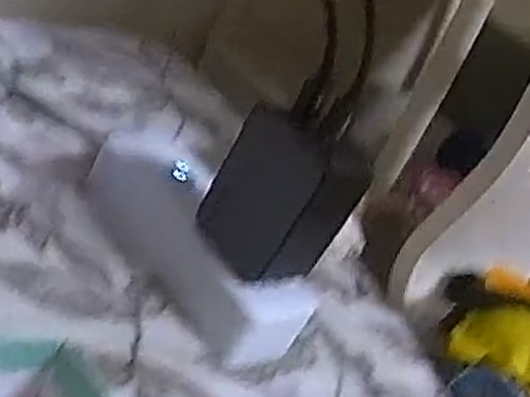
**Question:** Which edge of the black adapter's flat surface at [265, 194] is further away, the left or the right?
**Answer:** left

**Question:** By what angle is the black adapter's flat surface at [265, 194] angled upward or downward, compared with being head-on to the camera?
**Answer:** down by 5 degrees

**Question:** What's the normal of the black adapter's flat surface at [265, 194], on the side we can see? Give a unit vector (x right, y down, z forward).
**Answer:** x=-0.59, y=0.07, z=-0.80

